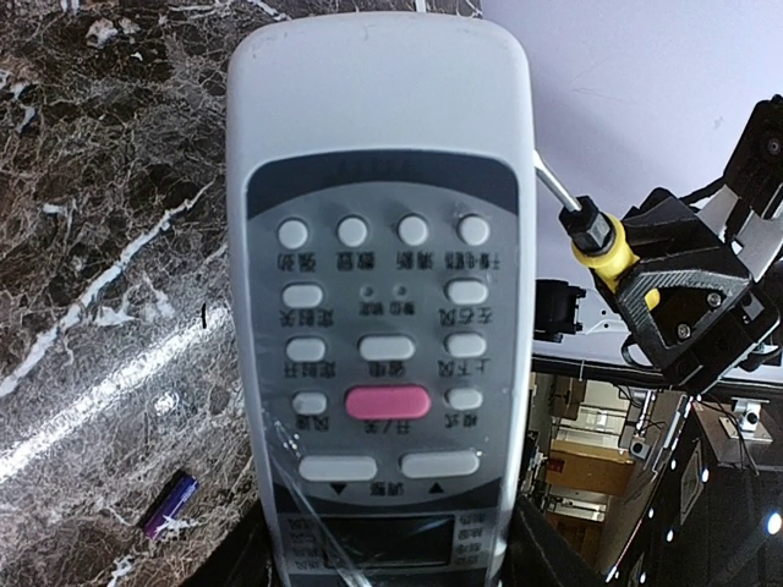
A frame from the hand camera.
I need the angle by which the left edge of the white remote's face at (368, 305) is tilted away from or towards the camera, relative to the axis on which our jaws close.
1 degree towards the camera
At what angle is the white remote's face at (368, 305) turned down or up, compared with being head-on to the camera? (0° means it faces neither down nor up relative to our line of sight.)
8 degrees down
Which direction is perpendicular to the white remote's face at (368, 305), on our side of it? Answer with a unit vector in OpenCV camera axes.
[0.03, 0.11, -0.99]
